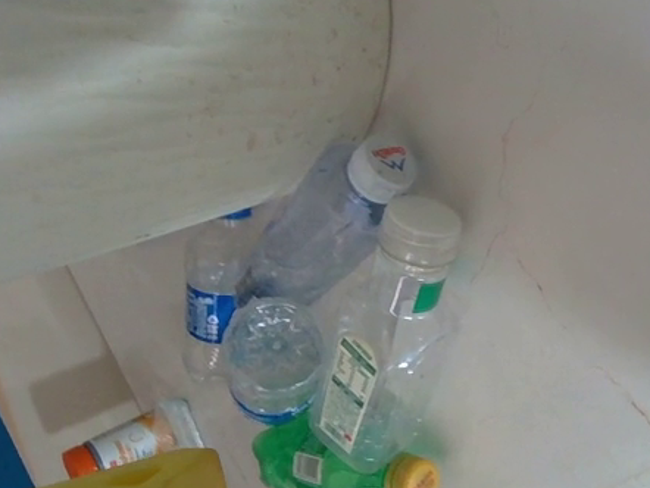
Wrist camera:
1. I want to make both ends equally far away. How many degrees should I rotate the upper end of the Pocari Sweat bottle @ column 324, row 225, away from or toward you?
Turn it 46° away from me
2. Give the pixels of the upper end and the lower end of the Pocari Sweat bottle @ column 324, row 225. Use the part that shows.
column 399, row 140 and column 248, row 312
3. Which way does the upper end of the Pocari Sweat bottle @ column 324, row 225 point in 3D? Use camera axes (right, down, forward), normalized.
(0.47, -0.52, -0.71)
